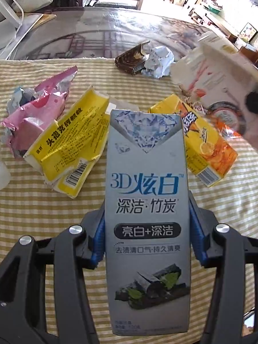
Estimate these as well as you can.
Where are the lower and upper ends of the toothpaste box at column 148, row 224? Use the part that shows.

column 148, row 336 and column 148, row 109

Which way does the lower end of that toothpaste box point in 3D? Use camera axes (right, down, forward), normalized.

(-0.03, 0.97, -0.24)

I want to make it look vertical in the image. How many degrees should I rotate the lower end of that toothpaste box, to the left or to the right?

0 deg

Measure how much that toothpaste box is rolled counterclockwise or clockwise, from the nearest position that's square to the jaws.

0 deg

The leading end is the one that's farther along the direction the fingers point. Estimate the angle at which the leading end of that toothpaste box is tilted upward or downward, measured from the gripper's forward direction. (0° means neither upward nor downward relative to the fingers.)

54 deg upward

